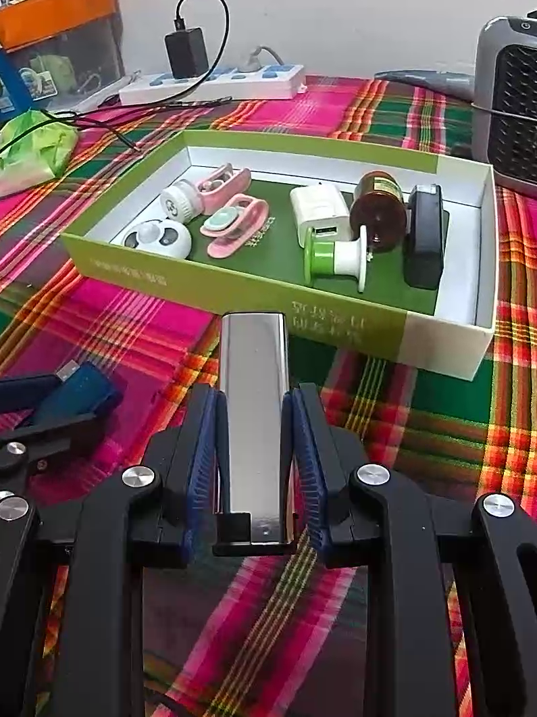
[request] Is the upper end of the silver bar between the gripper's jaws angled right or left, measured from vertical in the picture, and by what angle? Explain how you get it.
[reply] Ends: upper (x=253, y=313); lower (x=254, y=554)
Result: 0 degrees
